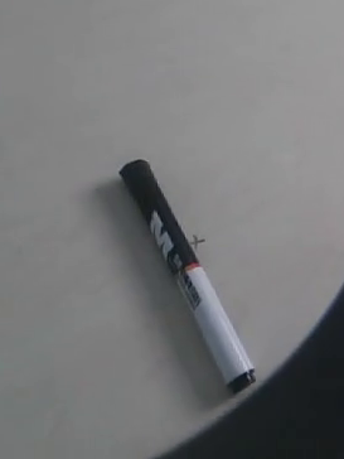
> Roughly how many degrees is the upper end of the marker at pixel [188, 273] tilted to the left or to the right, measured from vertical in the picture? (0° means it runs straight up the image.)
Left by 27 deg
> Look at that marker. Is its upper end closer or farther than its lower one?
Farther
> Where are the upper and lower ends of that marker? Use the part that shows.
[131, 162] and [246, 387]
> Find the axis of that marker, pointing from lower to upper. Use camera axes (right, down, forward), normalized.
x=-0.43, y=-0.84, z=0.32
